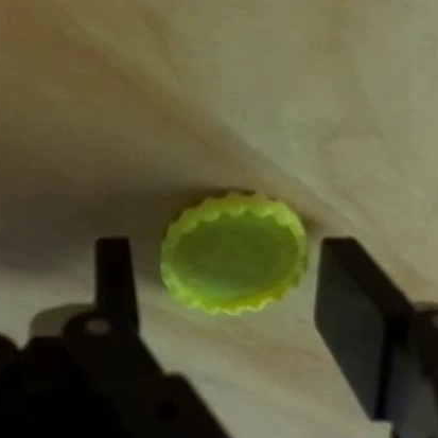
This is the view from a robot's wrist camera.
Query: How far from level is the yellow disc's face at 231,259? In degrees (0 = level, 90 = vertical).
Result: 3°.
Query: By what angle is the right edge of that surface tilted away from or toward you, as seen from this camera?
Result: 11° away from me.
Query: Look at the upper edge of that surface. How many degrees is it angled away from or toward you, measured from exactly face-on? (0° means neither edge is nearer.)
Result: 41° toward me.
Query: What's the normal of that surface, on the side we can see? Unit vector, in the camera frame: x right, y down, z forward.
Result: [0.13, 0.61, -0.78]
